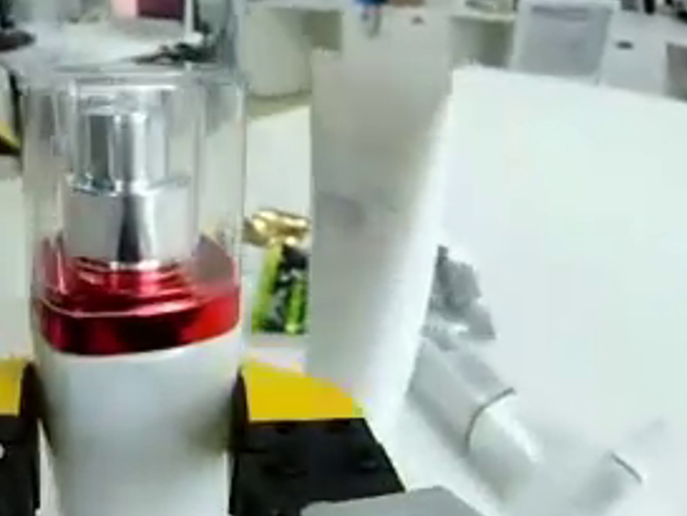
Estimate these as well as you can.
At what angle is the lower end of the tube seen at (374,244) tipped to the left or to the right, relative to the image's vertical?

4 degrees to the left

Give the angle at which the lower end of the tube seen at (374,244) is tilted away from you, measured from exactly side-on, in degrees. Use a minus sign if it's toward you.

28

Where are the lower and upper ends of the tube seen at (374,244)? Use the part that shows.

(350,434) and (378,52)

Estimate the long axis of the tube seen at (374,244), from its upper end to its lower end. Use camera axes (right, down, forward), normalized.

(-0.03, 0.90, 0.44)

